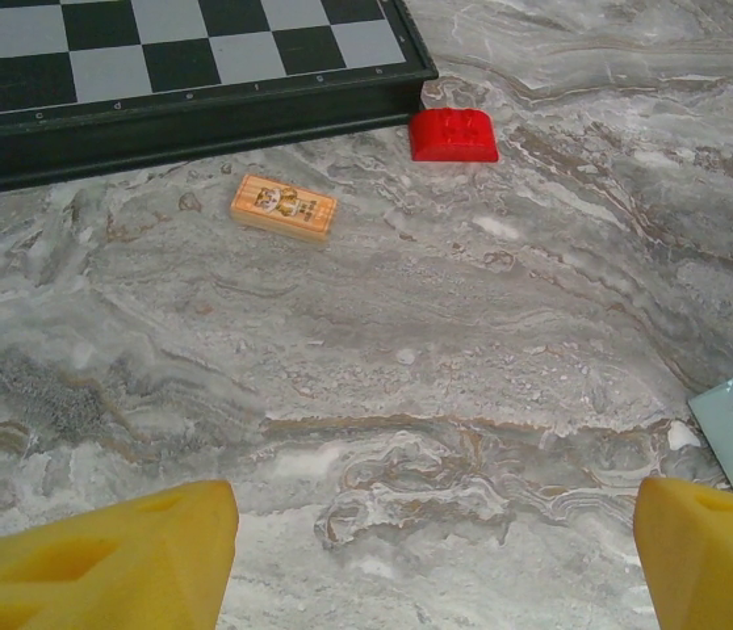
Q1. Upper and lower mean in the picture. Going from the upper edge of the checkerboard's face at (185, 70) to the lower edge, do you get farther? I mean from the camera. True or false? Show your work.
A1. Normal (right, down, forward): [0.06, -0.38, -0.92]
Result: false

